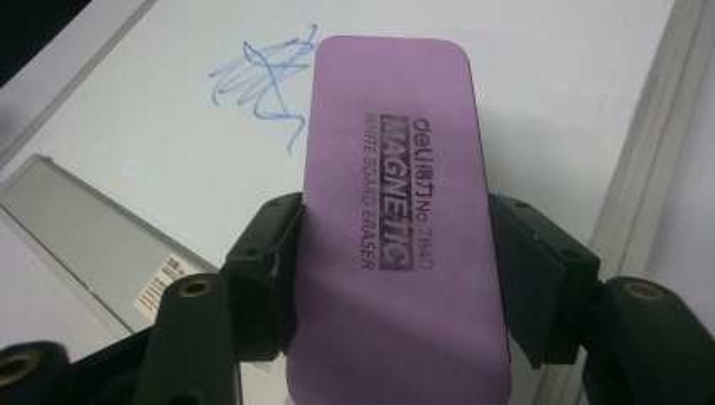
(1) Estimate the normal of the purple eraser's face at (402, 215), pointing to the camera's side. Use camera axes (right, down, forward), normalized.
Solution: x=-0.03, y=-0.39, z=-0.92
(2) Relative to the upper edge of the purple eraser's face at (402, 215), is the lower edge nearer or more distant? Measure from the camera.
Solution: nearer
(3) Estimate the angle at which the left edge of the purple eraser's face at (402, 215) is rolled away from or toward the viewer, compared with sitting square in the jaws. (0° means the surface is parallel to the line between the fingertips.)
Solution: away by 2 degrees
